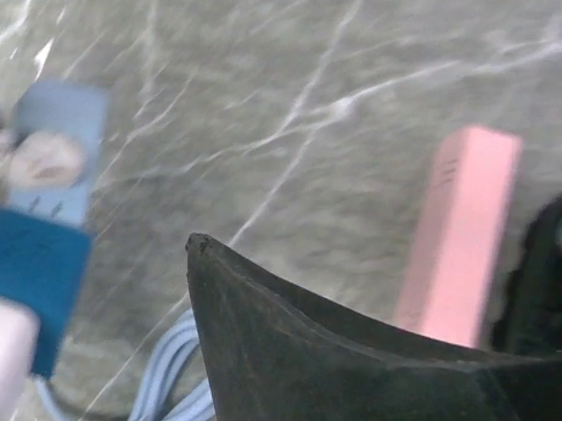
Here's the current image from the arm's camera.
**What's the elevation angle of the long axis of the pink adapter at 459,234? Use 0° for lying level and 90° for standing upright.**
0 degrees

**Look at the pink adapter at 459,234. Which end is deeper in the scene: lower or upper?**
The upper end

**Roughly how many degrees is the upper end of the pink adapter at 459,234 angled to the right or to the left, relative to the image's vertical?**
To the right by 12 degrees

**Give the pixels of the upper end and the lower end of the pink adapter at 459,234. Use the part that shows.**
482,128 and 436,339

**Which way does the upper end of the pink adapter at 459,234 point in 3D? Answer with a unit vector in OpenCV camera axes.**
[0.25, -0.94, 0.22]

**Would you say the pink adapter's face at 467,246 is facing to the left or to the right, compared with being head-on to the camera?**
To the right

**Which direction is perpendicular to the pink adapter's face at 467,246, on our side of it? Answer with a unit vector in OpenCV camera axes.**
[0.18, -0.17, -0.97]

